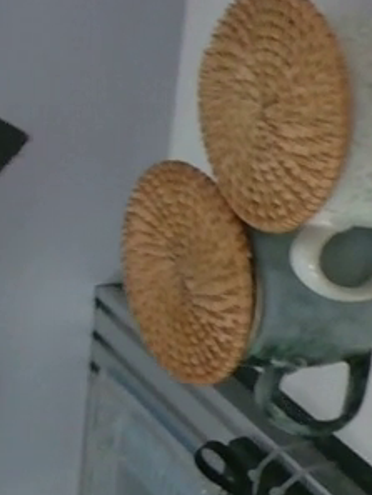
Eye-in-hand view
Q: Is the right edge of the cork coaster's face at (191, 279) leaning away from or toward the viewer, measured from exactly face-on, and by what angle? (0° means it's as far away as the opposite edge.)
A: 63 degrees toward
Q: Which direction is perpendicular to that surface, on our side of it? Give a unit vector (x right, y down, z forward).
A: x=-0.89, y=0.06, z=-0.45
